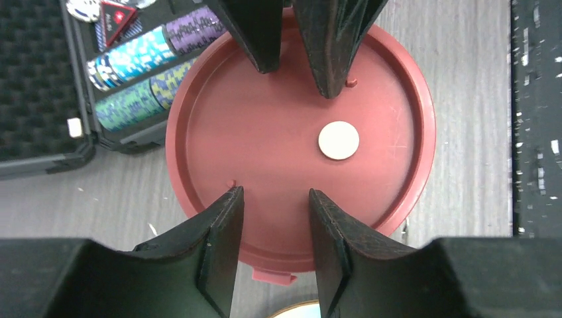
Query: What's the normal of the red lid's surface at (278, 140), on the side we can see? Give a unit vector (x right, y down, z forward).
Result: x=-0.21, y=-0.18, z=-0.96
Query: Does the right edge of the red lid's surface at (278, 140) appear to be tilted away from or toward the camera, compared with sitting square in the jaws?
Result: toward
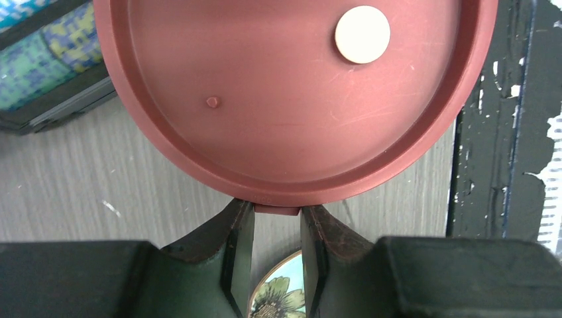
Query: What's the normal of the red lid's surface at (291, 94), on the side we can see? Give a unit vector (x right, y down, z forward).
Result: x=0.00, y=0.21, z=-0.98
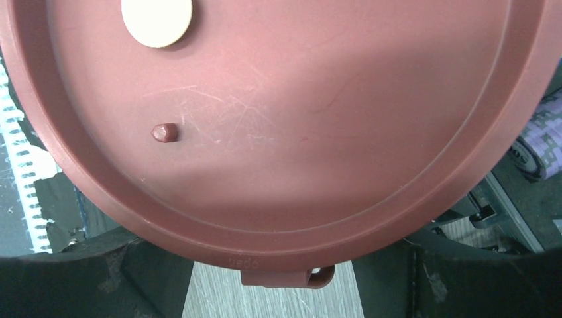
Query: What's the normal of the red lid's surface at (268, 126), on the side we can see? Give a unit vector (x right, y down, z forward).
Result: x=-0.13, y=0.08, z=-0.99
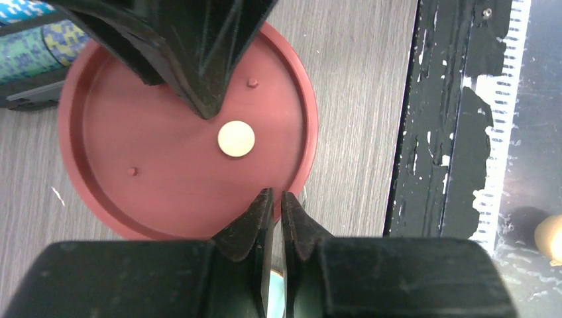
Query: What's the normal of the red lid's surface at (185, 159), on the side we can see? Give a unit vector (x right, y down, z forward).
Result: x=0.01, y=-0.01, z=-1.00
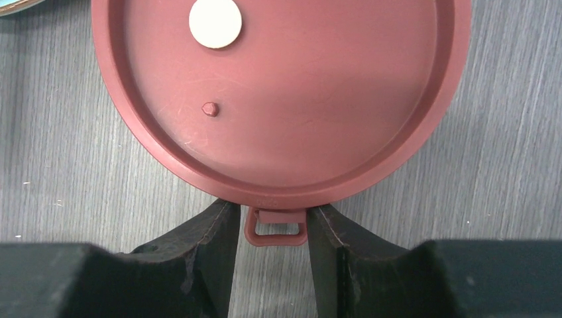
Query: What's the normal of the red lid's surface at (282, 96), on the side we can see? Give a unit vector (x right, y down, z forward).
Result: x=0.02, y=0.09, z=-1.00
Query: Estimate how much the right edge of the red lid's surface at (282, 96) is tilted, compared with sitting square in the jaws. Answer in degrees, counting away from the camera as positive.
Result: 0
